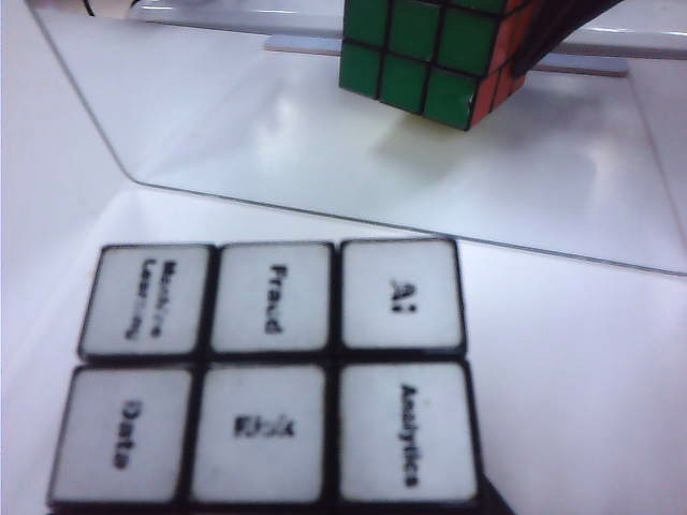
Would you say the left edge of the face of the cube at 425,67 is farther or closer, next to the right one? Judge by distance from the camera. Farther
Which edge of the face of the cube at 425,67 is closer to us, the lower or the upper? The upper edge
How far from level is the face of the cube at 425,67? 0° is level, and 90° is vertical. 71 degrees
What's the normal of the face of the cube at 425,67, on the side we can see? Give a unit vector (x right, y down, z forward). (-0.45, 0.60, -0.66)
